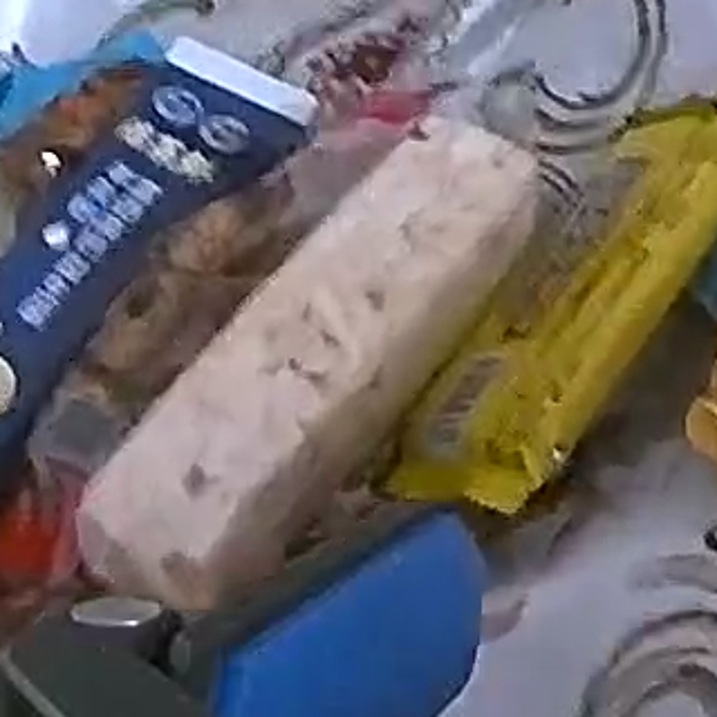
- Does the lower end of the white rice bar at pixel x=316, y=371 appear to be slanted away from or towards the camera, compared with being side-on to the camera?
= Towards the camera
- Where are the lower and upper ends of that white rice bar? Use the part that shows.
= x=122, y=605 and x=519, y=140
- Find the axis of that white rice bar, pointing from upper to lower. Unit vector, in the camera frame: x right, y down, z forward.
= [-0.59, 0.67, -0.45]
